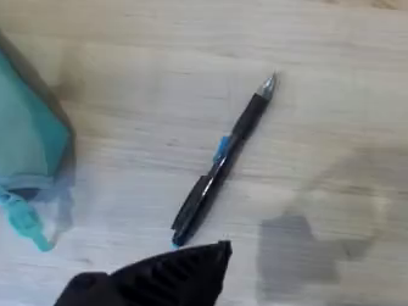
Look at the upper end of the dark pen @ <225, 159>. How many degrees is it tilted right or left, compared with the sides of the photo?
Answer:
31° right
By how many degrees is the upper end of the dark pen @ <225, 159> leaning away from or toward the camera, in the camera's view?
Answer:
6° toward the camera
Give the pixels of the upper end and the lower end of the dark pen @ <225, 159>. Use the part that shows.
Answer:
<276, 74> and <173, 244>
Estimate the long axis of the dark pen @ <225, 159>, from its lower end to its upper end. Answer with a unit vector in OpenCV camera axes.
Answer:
[0.51, -0.85, -0.11]
